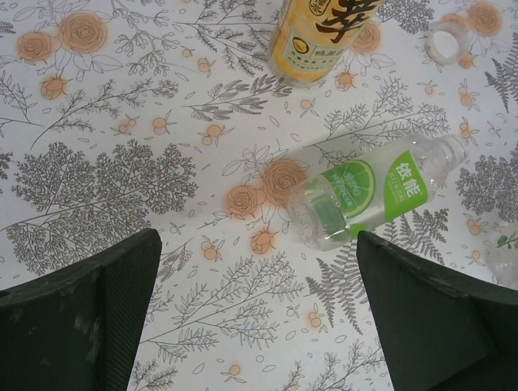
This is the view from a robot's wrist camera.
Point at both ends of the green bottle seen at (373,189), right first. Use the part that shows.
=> (465,143) and (295,228)
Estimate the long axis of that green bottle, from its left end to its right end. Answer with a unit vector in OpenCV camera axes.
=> x=0.89, y=-0.41, z=0.21
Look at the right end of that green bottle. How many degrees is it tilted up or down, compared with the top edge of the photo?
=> up by 26 degrees
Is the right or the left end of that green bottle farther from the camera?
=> right
